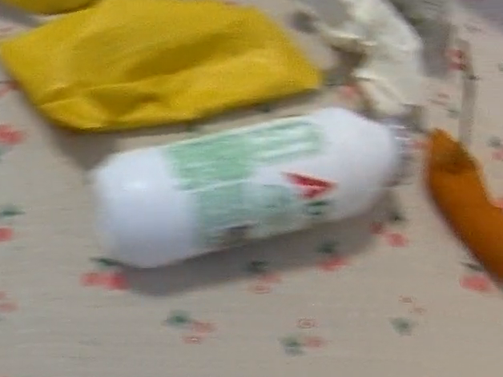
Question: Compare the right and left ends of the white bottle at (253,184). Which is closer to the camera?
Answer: Left

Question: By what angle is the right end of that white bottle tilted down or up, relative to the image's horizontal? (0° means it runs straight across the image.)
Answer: Up by 14 degrees

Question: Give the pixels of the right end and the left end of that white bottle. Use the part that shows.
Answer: (408,147) and (96,222)

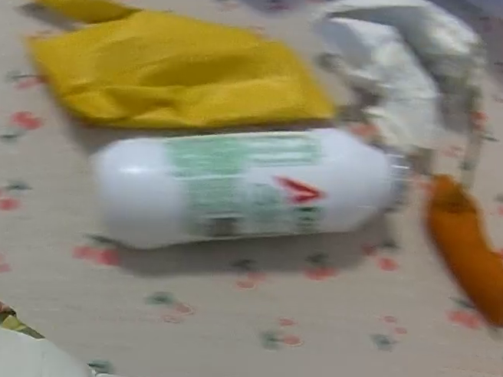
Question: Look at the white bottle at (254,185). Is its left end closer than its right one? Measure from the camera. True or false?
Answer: True

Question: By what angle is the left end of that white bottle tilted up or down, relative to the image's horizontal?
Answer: Down by 5 degrees

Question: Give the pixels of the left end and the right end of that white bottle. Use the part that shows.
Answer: (99,201) and (409,175)

